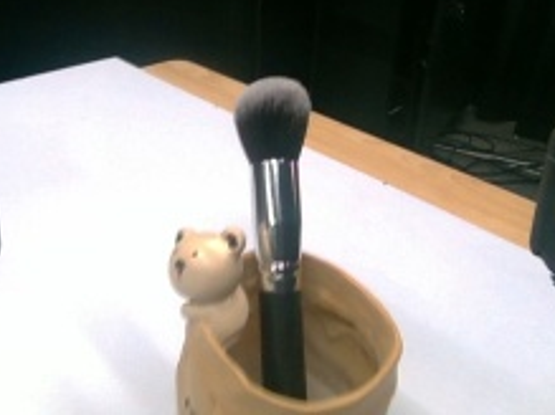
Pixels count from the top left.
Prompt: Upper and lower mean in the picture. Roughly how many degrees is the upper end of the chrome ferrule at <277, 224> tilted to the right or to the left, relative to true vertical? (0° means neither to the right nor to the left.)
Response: 8° left

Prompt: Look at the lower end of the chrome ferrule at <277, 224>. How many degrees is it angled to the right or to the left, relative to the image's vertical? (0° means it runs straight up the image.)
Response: 2° right

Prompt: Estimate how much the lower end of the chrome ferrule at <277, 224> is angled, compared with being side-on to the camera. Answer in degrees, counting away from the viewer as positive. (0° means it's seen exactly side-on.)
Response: -1

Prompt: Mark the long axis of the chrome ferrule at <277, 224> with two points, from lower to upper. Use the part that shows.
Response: <280, 292> and <274, 160>

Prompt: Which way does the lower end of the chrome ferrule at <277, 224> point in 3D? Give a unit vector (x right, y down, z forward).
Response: (0.03, 1.00, -0.05)

